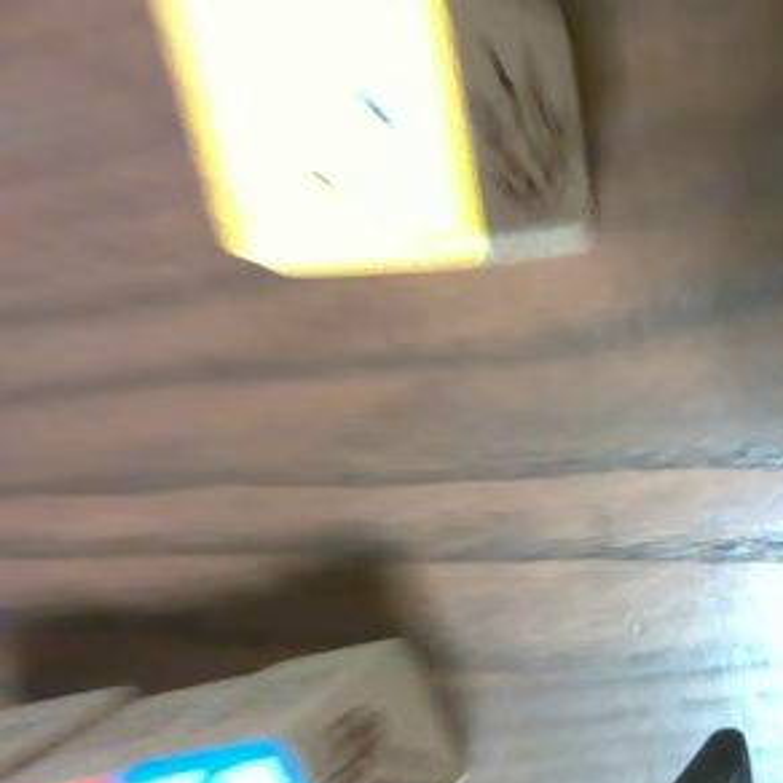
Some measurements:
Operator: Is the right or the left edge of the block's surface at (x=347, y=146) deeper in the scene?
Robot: the left edge
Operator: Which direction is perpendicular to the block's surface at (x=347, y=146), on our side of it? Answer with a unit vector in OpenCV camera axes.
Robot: x=-0.58, y=0.23, z=-0.79
